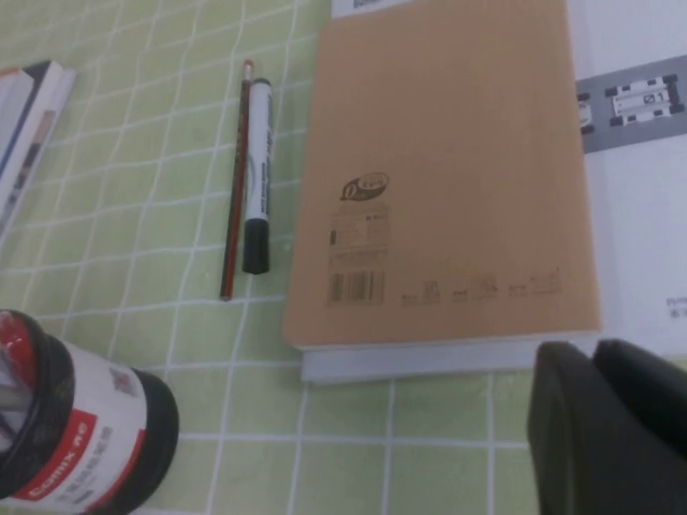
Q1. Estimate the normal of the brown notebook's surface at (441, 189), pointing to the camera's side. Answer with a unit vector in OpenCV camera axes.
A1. (-0.37, -0.45, -0.81)

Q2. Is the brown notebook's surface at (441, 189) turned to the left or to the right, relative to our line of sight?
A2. to the left

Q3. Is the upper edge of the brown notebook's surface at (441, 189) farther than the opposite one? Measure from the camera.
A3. yes

